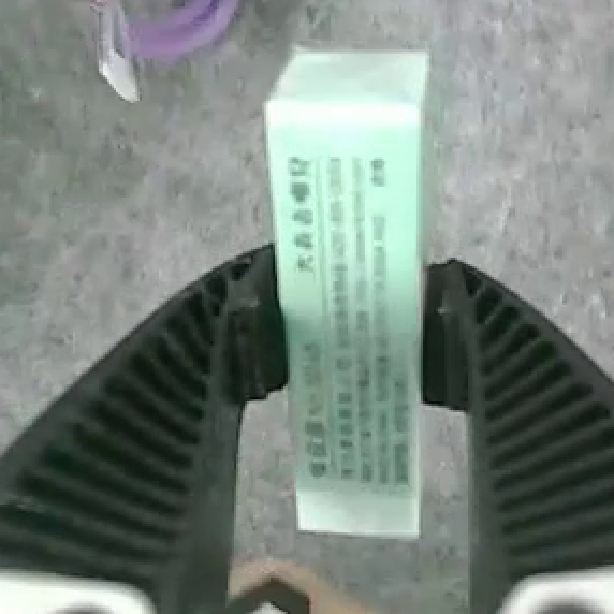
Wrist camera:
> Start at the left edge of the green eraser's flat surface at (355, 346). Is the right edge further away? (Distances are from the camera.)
No.
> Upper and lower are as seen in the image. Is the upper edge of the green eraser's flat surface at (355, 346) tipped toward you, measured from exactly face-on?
Yes.
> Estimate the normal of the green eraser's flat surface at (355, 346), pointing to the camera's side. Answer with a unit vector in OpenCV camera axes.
x=-0.24, y=0.52, z=-0.82
